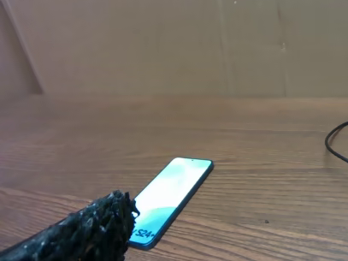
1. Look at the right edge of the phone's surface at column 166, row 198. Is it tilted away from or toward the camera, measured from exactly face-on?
Toward the camera.
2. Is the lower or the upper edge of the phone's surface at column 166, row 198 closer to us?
The lower edge.
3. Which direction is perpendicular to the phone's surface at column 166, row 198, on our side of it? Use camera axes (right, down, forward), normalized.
x=-0.26, y=-0.86, z=-0.43
